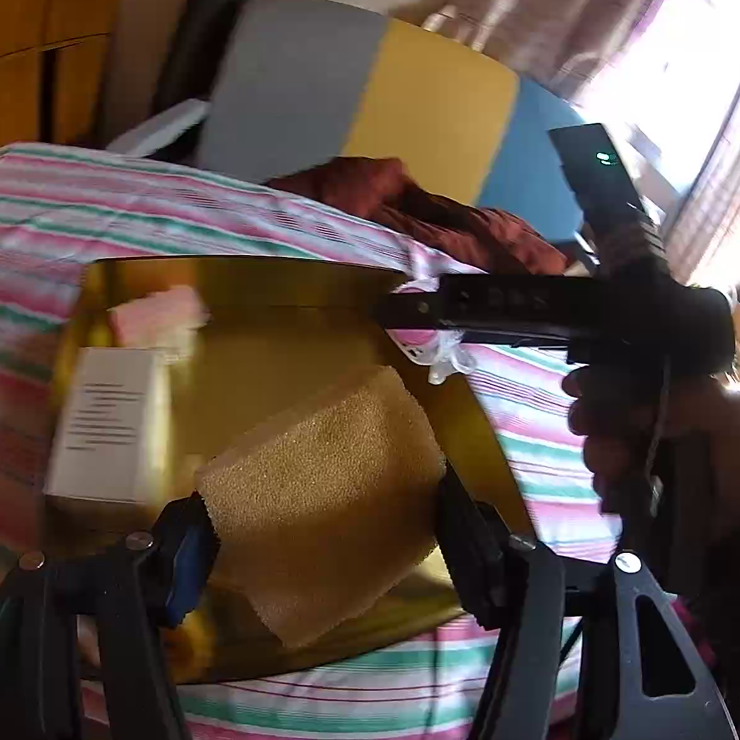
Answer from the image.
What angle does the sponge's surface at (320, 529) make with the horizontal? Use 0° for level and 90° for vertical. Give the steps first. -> Normal (right, down, forward): (0.28, -0.17, -0.94)
Up: (0.35, -0.62, -0.70)
Result: 30 deg
